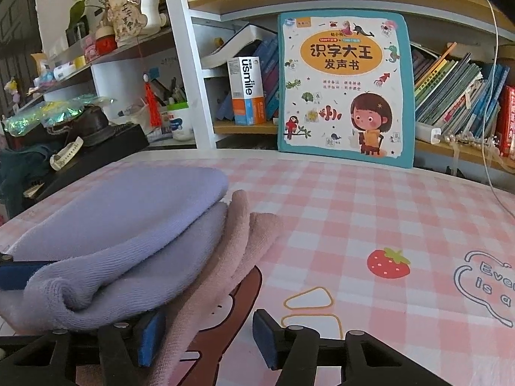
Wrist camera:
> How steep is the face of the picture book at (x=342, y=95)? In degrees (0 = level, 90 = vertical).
72°
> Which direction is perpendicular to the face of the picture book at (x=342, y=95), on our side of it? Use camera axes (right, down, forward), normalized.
x=-0.42, y=0.09, z=-0.90
